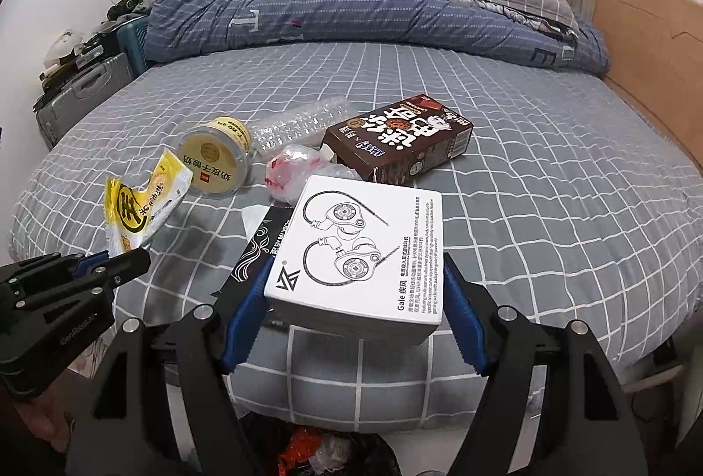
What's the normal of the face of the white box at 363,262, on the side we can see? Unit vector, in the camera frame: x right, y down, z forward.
[0.00, -0.54, -0.84]
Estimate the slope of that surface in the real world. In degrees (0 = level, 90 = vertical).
5°
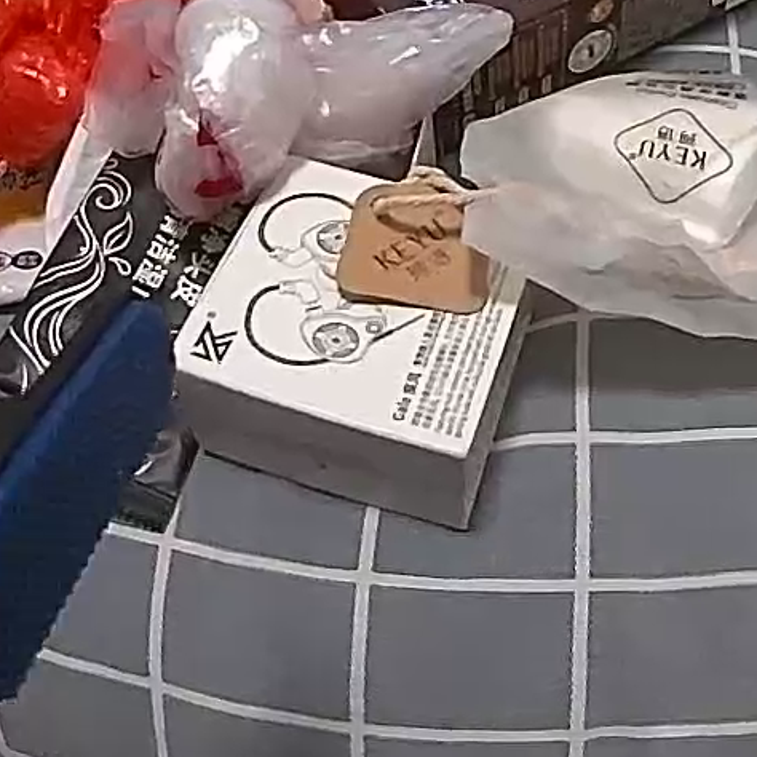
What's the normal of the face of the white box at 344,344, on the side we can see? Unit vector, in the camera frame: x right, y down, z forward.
[-0.05, -0.54, -0.84]
